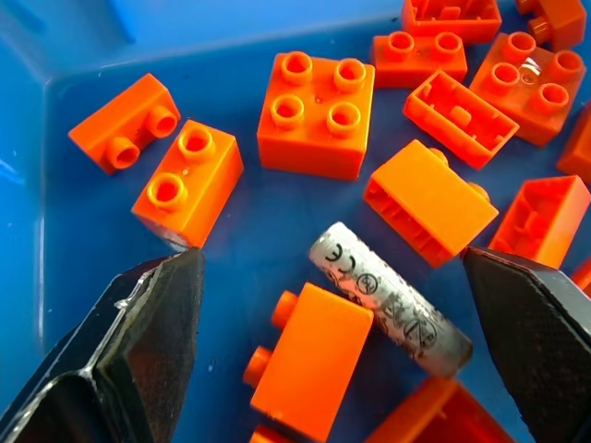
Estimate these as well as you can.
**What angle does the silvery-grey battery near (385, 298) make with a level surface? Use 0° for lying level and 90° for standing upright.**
1°

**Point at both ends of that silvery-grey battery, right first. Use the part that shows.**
(459, 368) and (321, 236)

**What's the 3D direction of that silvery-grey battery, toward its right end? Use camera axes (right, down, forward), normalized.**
[0.70, 0.67, -0.23]

